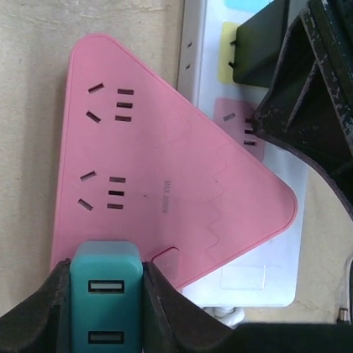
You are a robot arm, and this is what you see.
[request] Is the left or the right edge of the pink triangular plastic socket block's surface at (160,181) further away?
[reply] The right edge.
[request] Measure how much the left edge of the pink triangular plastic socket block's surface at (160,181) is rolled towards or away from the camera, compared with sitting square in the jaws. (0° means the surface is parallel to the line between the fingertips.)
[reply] 6° towards the camera.
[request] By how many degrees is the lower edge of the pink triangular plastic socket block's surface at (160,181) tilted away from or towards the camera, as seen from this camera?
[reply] 3° towards the camera.
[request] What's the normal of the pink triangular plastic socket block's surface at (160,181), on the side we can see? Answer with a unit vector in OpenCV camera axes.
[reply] x=0.28, y=-0.07, z=-0.96
